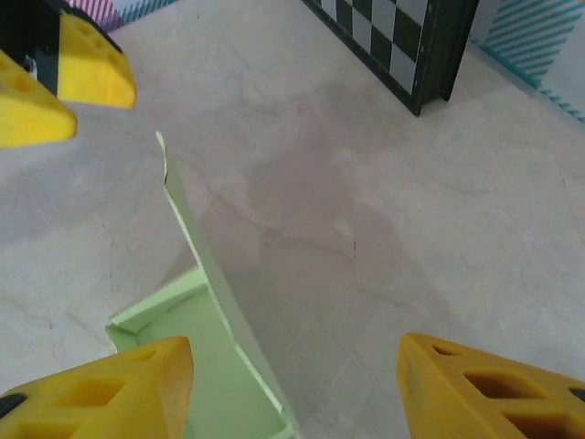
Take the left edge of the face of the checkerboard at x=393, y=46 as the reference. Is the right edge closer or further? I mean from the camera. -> Closer.
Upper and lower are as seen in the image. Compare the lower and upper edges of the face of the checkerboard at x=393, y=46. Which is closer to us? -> Upper.
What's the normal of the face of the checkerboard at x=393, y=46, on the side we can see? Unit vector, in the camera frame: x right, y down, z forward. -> [-0.89, 0.45, -0.10]
